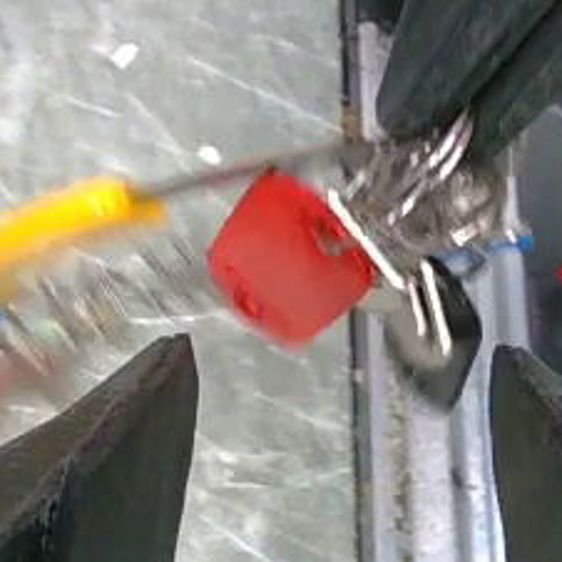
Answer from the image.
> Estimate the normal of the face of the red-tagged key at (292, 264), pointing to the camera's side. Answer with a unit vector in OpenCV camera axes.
[-0.43, 0.43, -0.79]
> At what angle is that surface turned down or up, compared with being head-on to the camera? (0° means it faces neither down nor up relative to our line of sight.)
Down by 27 deg.
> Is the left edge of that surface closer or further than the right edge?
Further.
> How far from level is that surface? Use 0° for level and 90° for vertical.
59 deg.
